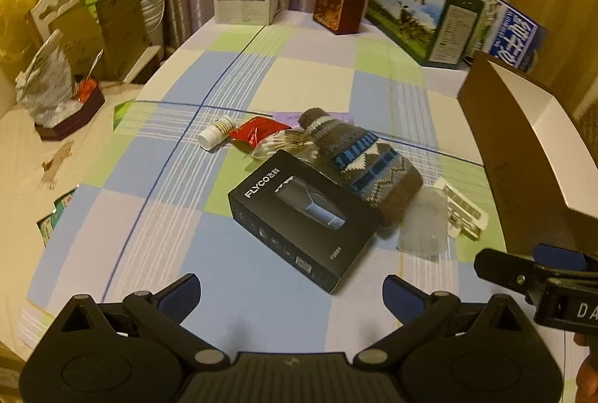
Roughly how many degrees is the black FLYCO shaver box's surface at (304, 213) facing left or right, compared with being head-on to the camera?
7° right
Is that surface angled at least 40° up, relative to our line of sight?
No
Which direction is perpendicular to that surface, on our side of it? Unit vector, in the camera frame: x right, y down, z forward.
[0.09, -0.56, -0.83]
